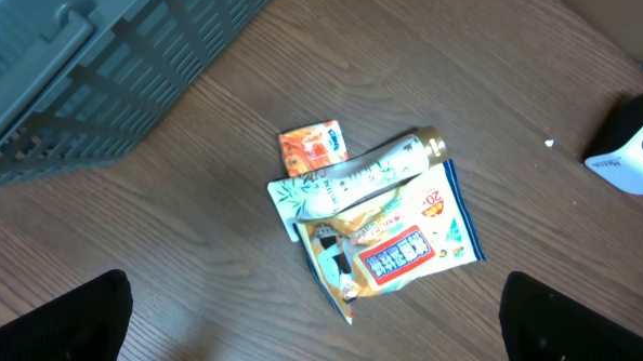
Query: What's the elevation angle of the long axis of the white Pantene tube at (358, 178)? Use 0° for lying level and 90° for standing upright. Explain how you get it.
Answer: Ends: left (277, 212); right (443, 142)
Axis, right to left (right, down, forward): x=-0.92, y=0.39, z=0.04
Up: x=0.12, y=0.01, z=-0.99
Result: 8 deg
